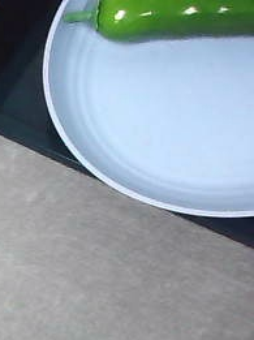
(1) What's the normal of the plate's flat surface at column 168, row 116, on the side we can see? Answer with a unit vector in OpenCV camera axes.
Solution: (0.05, -0.40, -0.91)
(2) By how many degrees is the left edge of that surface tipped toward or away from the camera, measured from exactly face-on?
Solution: 6 degrees toward
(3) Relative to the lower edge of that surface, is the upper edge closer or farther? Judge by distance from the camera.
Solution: farther
